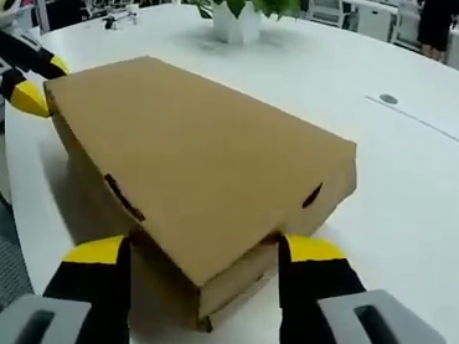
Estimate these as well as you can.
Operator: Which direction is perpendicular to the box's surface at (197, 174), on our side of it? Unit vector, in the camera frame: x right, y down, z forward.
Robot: (0.03, -0.72, -0.69)
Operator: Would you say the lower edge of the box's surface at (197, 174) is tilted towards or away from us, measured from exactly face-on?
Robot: Towards.
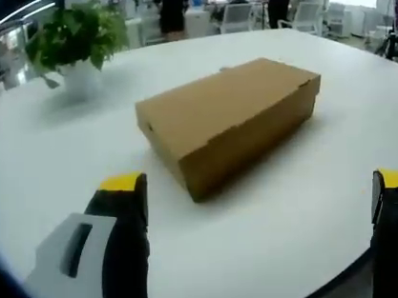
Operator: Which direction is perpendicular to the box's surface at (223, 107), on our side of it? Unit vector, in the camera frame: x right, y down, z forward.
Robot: (-0.16, -0.72, -0.67)
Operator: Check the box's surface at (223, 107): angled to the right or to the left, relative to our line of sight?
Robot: Left.
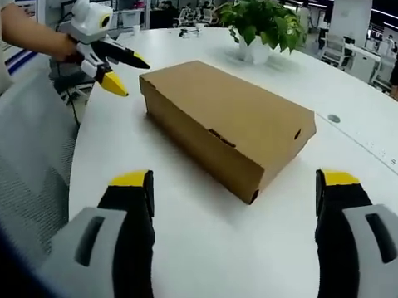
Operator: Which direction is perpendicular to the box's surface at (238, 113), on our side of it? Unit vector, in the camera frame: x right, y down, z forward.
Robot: (-0.02, -0.69, -0.72)
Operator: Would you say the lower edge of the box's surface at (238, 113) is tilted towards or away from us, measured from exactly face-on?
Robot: Towards.
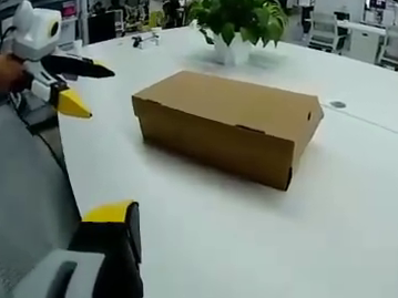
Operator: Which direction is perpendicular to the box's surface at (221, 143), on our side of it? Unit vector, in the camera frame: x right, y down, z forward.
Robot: (-0.58, 0.56, -0.60)
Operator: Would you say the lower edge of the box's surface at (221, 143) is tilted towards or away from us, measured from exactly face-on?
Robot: Away.
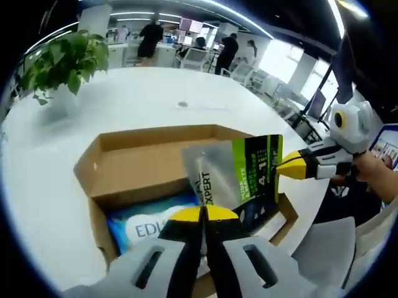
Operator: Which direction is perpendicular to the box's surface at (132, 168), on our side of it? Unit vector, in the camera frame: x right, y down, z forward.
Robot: (0.07, -0.94, -0.35)
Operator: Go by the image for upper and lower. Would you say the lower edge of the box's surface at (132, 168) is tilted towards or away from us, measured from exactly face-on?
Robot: Towards.
